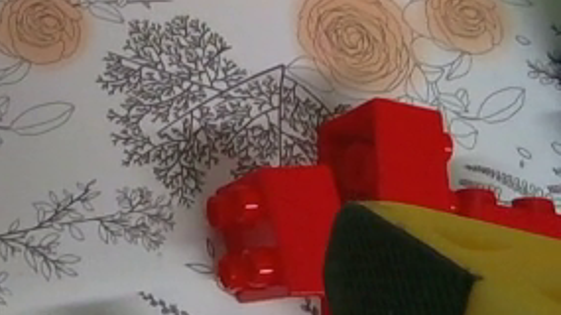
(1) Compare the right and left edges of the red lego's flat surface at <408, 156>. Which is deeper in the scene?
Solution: The right edge
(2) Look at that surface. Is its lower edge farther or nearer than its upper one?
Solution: Nearer
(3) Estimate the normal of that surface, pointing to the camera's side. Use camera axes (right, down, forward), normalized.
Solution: (0.42, -0.24, -0.87)
